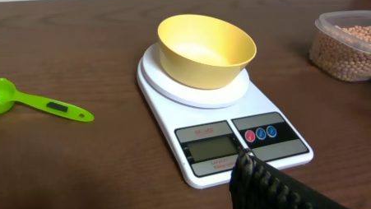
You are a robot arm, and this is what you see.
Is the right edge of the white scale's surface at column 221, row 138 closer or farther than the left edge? Farther.
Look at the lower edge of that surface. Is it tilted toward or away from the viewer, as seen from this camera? Toward.
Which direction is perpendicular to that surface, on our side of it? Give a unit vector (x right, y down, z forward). (0.29, -0.64, -0.71)
